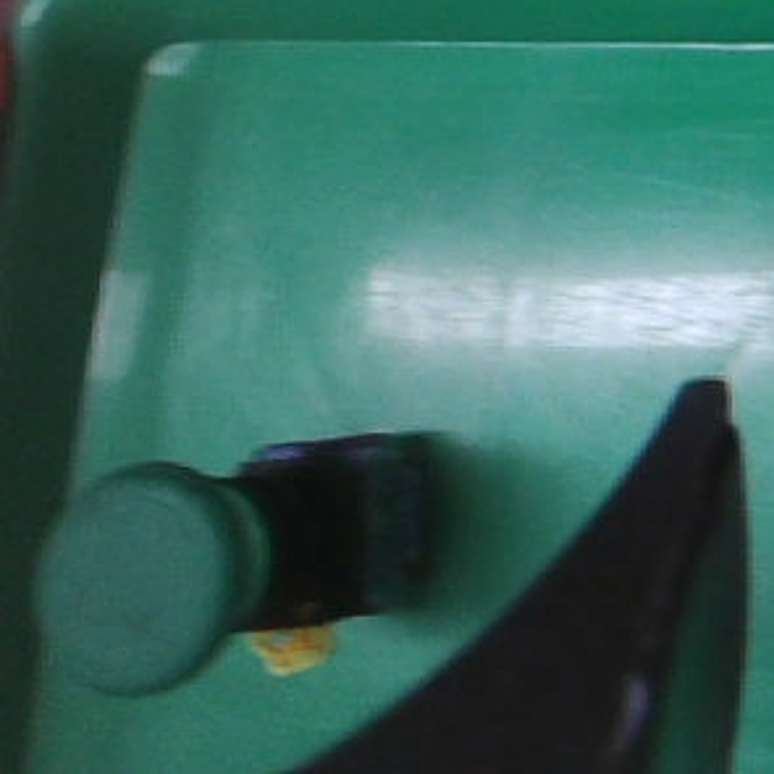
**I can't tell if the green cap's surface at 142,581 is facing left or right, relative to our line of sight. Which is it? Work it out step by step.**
Normal (right, down, forward): x=-0.41, y=0.07, z=-0.91
Result: left

